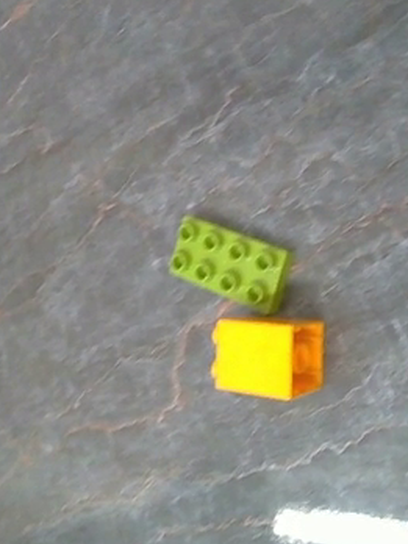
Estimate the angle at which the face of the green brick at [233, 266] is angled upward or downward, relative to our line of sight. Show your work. Normal (right, down, forward): (-0.56, -0.05, -0.82)
Result: up by 4°
